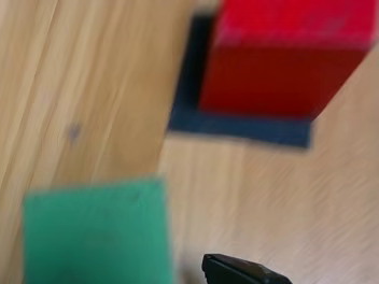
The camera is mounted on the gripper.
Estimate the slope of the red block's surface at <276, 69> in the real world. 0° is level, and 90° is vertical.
88°
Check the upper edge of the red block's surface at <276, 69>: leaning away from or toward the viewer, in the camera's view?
toward the viewer
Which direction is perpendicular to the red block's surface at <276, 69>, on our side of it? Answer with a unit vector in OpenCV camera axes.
x=-0.13, y=0.85, z=-0.51
